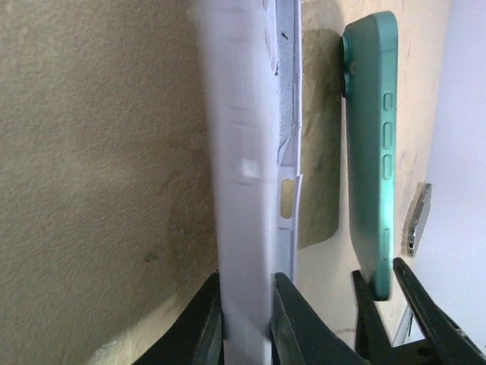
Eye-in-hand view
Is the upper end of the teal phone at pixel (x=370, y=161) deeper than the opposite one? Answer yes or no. no
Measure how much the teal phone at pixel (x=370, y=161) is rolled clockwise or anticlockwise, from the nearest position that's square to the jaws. 5° anticlockwise
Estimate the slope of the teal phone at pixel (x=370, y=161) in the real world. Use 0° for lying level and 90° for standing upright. 7°
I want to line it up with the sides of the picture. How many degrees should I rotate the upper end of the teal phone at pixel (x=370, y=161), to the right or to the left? turn it 2° to the right
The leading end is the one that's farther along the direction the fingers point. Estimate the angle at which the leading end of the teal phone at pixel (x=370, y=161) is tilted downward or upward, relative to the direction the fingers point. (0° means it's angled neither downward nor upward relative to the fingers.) 74° upward
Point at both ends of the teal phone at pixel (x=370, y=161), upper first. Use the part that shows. (x=363, y=16) and (x=375, y=300)
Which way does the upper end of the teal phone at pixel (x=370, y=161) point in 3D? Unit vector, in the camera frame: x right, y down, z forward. (-0.11, -0.98, -0.16)
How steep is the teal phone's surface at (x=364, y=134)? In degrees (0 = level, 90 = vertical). 40°
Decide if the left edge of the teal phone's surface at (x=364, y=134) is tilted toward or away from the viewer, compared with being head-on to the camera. away from the viewer
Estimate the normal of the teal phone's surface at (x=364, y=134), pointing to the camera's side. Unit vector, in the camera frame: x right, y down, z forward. (-1.00, 0.10, 0.01)
